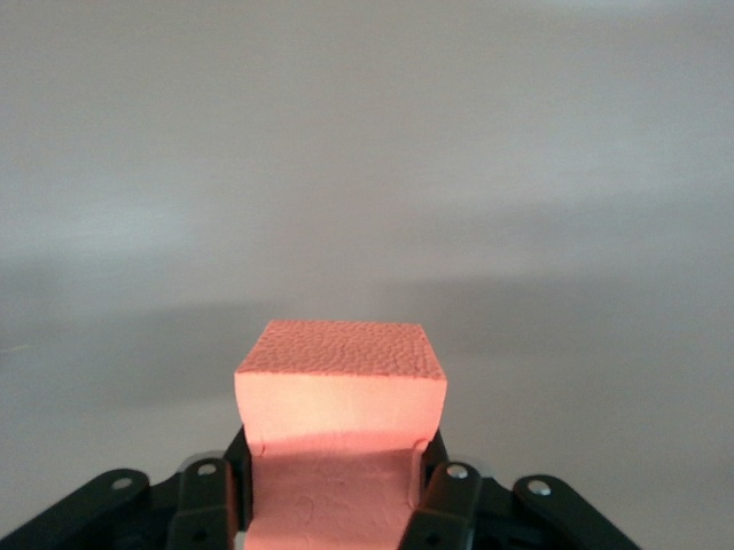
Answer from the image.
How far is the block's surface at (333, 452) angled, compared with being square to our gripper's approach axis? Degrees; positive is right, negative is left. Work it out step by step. Normal (right, down, forward): (0.04, 0.15, -0.99)
Fingers: (0.01, -0.08, 1.00)
Result: 3
